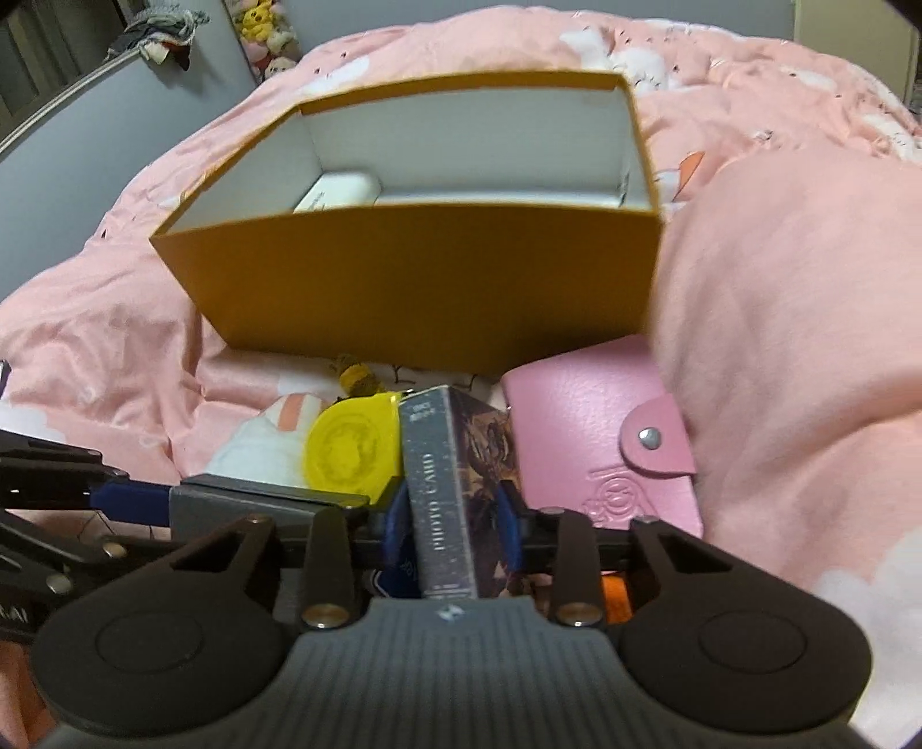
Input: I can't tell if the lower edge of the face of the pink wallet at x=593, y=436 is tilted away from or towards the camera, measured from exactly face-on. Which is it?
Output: towards
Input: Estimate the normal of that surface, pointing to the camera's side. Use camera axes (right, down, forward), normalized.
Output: (0.02, -0.42, -0.91)
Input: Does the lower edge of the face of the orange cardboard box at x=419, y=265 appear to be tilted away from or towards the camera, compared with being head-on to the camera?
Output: away
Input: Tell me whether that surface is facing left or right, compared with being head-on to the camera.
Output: left
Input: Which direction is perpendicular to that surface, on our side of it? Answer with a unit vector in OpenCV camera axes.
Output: (-0.23, 0.80, -0.56)
